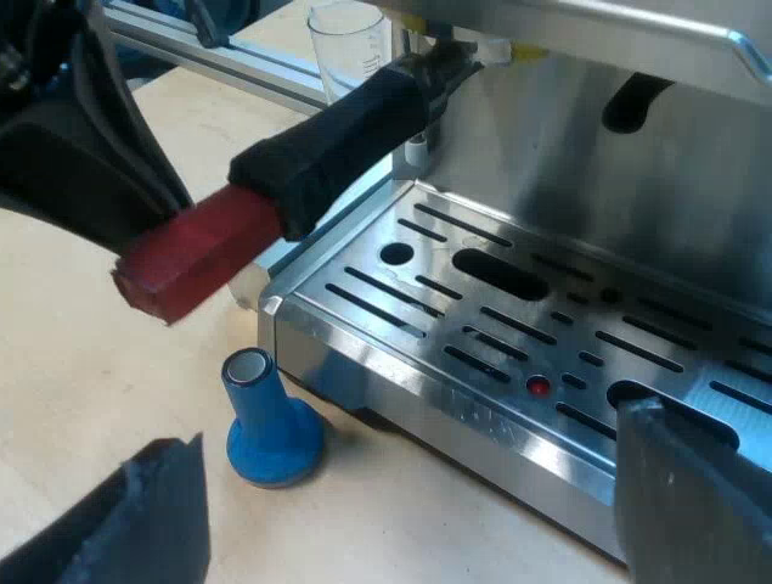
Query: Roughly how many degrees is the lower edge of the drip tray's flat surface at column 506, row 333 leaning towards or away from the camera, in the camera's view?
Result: 41° towards
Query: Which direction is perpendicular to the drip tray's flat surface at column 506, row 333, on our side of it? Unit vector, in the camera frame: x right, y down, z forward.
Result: [-0.11, -0.69, -0.71]
